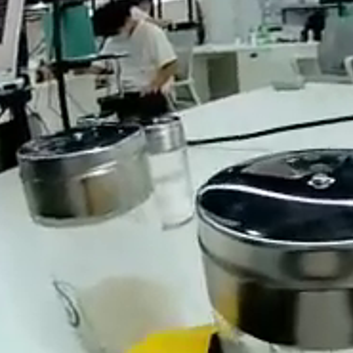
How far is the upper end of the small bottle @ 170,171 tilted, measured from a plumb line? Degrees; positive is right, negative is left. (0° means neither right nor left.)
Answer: 0
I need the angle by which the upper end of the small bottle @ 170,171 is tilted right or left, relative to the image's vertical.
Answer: 9 deg left
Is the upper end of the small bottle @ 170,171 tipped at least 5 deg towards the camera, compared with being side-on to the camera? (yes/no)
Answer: yes
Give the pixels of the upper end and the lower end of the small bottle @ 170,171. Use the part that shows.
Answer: 163,116 and 180,225
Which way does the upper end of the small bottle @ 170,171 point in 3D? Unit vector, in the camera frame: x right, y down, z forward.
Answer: x=-0.15, y=-0.93, z=-0.33
